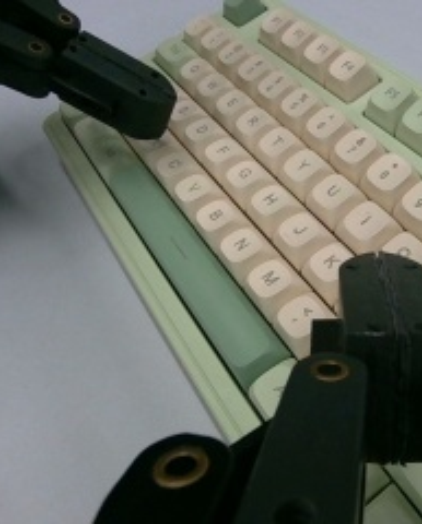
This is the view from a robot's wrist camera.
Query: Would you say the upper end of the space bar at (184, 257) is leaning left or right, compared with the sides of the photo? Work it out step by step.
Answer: Ends: upper (91, 127); lower (267, 373)
Result: left
